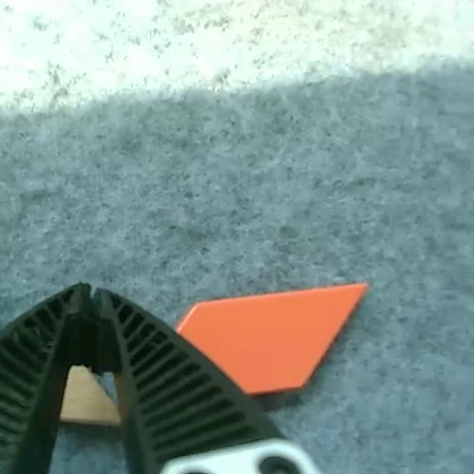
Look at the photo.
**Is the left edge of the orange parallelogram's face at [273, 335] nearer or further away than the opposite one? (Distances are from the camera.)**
nearer

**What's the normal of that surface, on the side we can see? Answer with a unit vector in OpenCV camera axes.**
x=0.25, y=-0.16, z=-0.96

